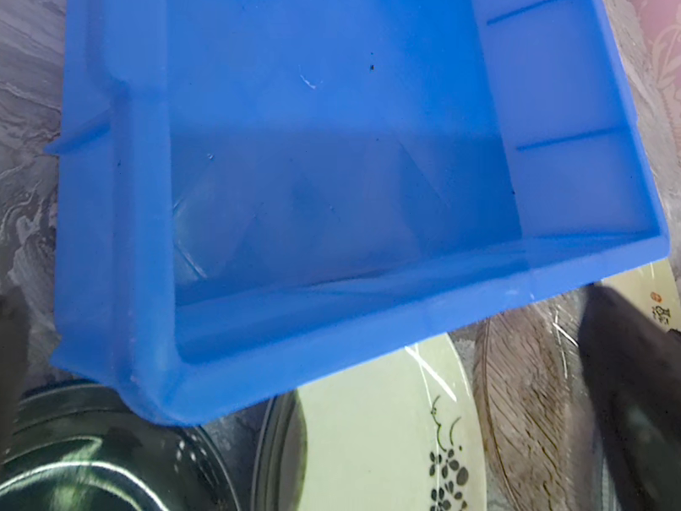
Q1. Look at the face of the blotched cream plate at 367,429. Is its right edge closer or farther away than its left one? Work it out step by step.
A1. Normal (right, down, forward): (0.69, -0.02, -0.72)
Result: farther away

